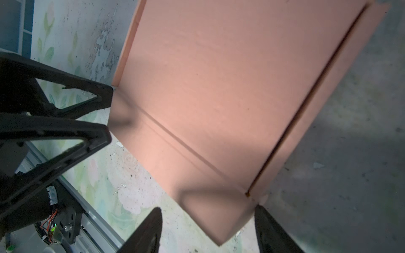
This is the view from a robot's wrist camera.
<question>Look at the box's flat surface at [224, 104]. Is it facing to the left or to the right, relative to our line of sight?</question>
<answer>To the left.</answer>
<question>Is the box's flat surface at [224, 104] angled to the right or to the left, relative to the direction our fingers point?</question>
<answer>To the left.</answer>
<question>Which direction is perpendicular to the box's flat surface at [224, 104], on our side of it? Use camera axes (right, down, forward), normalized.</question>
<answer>[-0.46, -0.02, -0.89]</answer>
